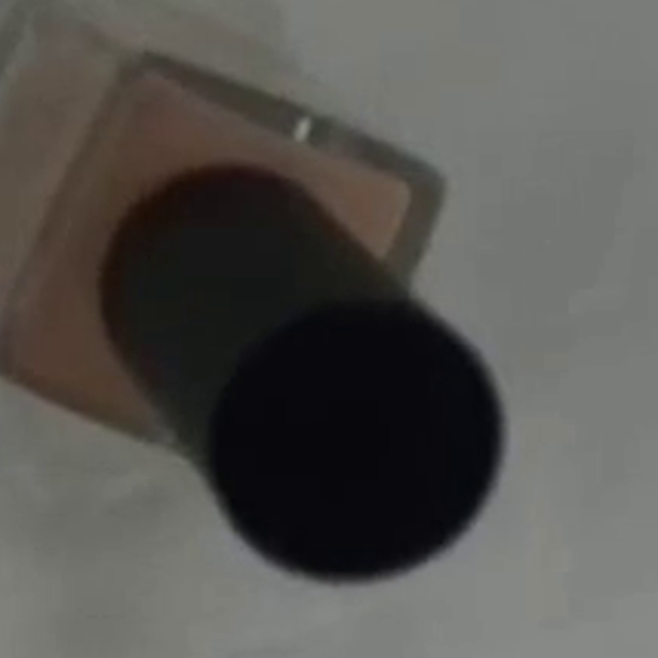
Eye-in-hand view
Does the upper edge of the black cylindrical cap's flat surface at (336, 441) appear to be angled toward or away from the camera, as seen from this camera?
Toward
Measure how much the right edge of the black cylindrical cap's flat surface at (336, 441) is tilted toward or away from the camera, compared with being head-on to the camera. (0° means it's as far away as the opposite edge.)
10° away
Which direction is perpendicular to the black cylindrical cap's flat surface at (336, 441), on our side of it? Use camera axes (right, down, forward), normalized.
[0.16, 0.12, -0.98]
